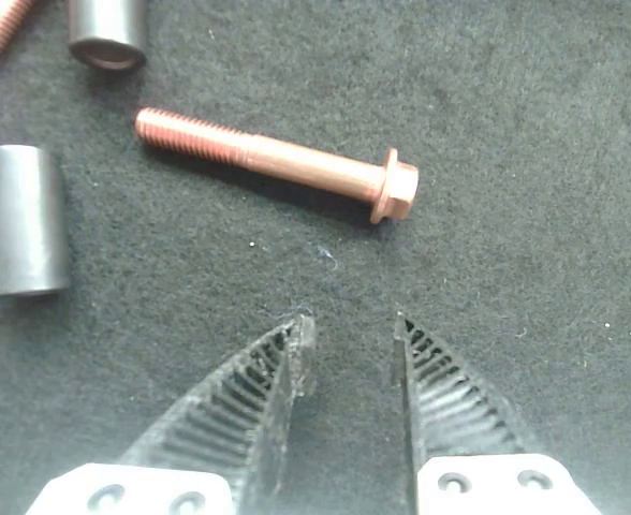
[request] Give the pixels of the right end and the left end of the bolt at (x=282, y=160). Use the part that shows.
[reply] (x=415, y=196) and (x=135, y=119)
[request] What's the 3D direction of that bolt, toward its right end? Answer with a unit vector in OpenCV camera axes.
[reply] (0.97, 0.25, 0.02)
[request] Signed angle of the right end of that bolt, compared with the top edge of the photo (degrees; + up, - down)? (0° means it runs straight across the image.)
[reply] -15
